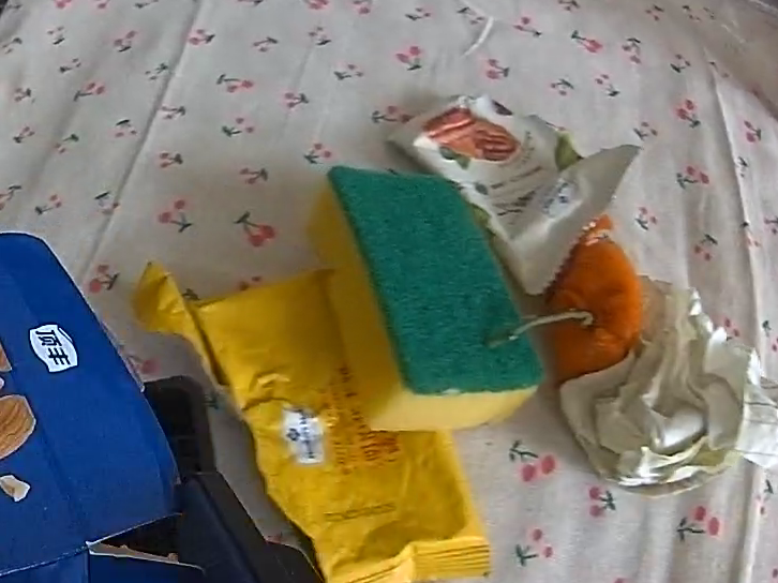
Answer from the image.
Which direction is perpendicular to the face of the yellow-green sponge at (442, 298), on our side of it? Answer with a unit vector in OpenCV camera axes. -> x=0.46, y=-0.58, z=-0.67
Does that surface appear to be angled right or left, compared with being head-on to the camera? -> right
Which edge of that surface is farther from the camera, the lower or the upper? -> upper
